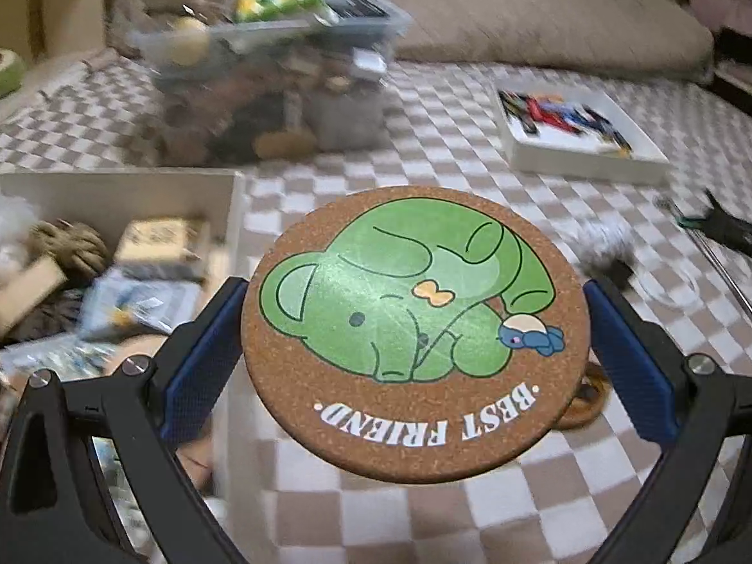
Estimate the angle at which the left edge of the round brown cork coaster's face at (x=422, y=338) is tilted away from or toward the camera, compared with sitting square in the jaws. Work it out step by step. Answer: Normal (right, down, forward): (-0.03, -0.57, -0.82)
Line between the fingertips: (1.00, 0.02, -0.08)
Result: 1 degree toward.
